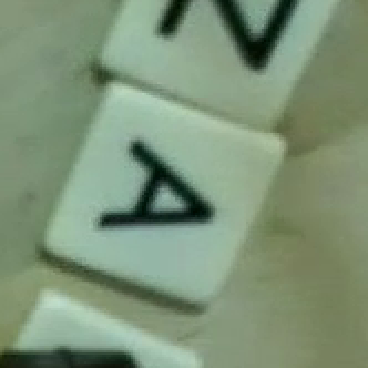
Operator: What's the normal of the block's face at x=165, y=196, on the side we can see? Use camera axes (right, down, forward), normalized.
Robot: x=0.18, y=0.24, z=-0.95
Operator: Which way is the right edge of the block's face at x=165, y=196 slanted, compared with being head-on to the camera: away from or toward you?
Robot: Away.
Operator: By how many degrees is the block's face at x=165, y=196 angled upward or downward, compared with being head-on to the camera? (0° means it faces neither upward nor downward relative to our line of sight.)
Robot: Down by 14°.
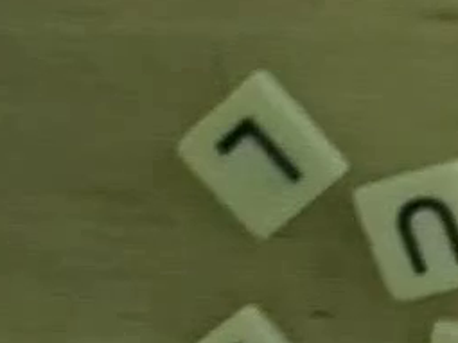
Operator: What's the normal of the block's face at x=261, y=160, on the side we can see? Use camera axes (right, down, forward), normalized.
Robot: x=-0.32, y=0.24, z=-0.91
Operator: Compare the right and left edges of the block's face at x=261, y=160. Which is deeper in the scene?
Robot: Left.
